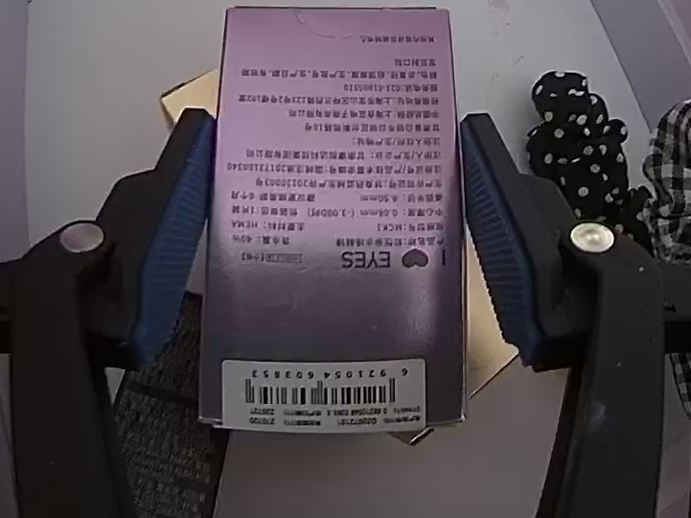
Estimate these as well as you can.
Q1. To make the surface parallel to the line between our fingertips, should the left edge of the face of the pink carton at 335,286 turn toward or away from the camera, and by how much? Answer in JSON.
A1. {"turn": "away", "degrees": 1}

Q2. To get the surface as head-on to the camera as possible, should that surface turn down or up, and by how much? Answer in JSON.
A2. {"turn": "down", "degrees": 1}

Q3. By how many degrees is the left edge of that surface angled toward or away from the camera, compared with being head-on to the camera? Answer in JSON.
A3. {"direction": "toward", "degrees": 3}

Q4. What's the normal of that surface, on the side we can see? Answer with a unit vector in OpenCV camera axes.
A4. x=0.06, y=-0.07, z=-1.00

